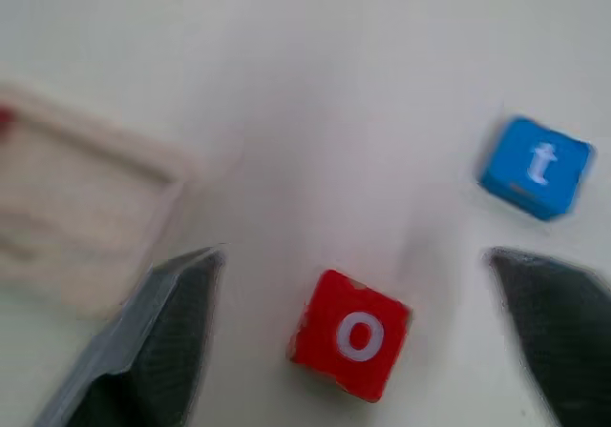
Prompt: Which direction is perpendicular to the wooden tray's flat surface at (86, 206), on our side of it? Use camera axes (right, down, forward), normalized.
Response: x=0.07, y=-0.29, z=-0.95

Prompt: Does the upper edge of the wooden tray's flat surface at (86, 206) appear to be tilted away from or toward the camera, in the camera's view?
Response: Away.

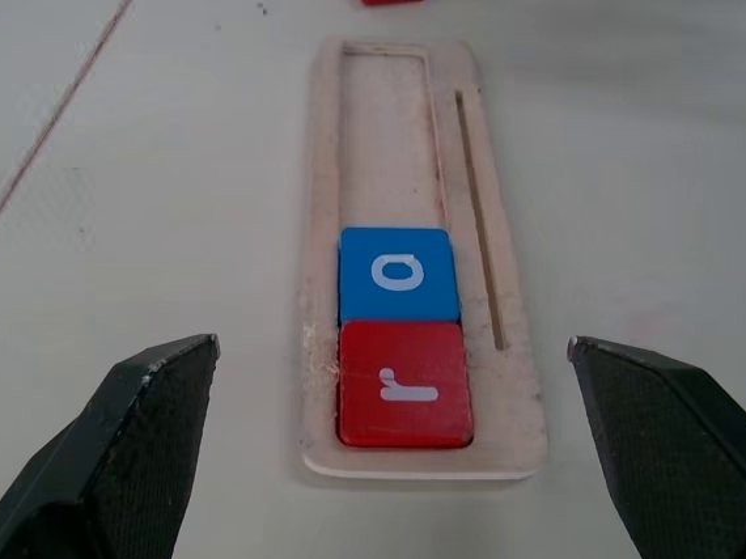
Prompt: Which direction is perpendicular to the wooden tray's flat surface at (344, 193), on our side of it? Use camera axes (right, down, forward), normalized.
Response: x=0.10, y=-0.57, z=-0.82

